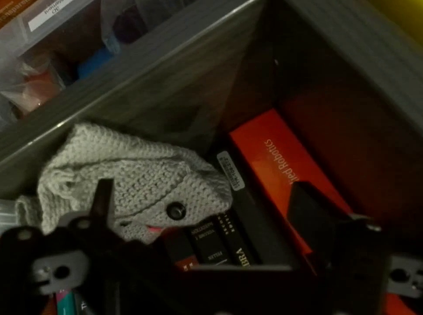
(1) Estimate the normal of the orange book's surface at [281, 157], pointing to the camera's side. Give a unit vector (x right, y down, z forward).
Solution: (-0.20, -0.32, -0.93)
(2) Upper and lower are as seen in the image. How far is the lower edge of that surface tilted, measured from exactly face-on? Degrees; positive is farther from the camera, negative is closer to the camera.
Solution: -19
